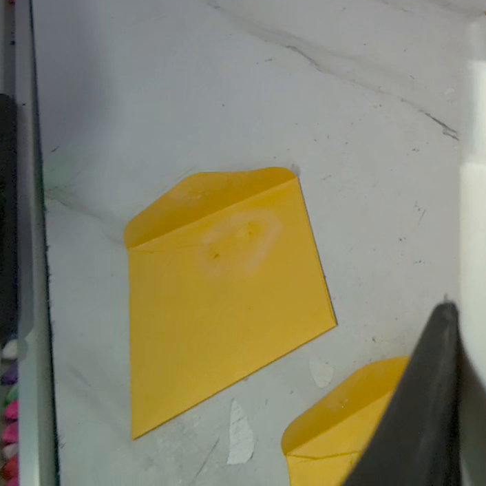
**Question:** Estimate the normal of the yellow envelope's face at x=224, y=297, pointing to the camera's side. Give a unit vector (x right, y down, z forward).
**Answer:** (-0.37, -0.40, -0.84)

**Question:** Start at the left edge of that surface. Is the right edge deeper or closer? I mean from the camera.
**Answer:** closer

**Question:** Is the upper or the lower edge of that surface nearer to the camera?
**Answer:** the lower edge

